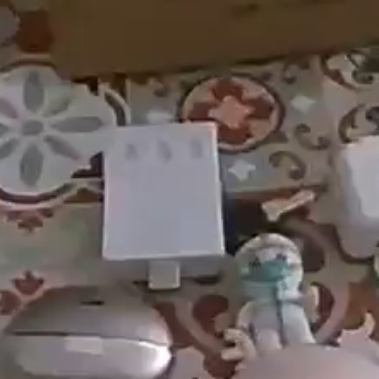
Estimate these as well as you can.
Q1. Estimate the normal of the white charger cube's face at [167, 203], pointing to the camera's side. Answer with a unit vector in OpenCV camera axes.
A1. [0.00, -0.66, -0.75]

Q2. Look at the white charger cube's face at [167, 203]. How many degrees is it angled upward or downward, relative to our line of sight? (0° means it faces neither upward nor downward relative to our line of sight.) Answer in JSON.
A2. {"direction": "up", "degrees": 41}

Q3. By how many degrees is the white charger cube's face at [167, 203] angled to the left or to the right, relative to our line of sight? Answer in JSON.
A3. {"direction": "left", "degrees": 1}

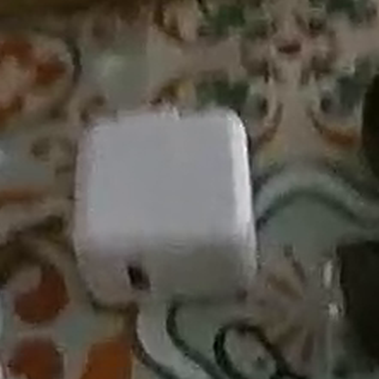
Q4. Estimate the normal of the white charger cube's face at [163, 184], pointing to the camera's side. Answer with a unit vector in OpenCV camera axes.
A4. [-0.09, -0.61, -0.79]

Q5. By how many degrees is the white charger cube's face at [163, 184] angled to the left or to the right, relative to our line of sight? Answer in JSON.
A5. {"direction": "left", "degrees": 8}

